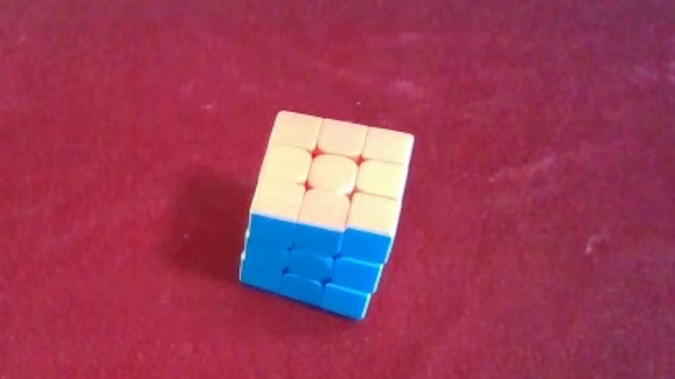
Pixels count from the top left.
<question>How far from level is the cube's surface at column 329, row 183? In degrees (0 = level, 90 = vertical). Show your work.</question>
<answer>Normal (right, down, forward): (0.10, -0.64, -0.77)
Up: (0.13, -0.64, -0.75)
Result: 2 degrees</answer>
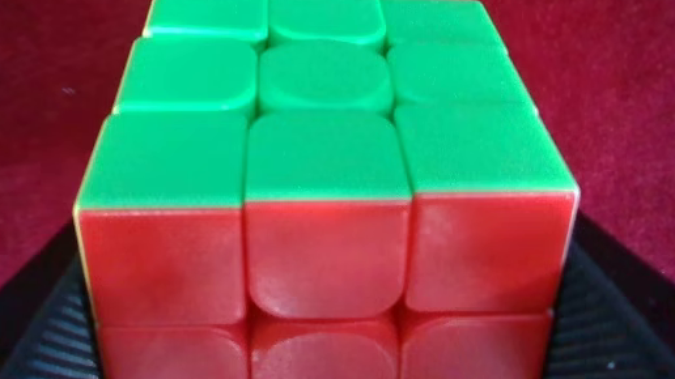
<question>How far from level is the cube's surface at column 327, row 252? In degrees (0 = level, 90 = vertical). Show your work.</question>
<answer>Normal (right, down, forward): (0.11, 0.60, -0.79)
Up: (-0.01, 0.44, -0.90)
Result: 13 degrees</answer>
